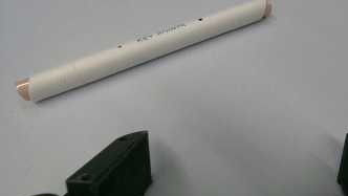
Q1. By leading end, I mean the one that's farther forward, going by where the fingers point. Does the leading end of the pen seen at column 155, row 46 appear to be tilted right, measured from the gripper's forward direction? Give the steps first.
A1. Ends: right column 271, row 5; left column 19, row 94
Axis, left to right (right, down, forward): (0.92, -0.39, 0.09)
Fingers: (0.19, -0.19, 0.96)
Result: yes

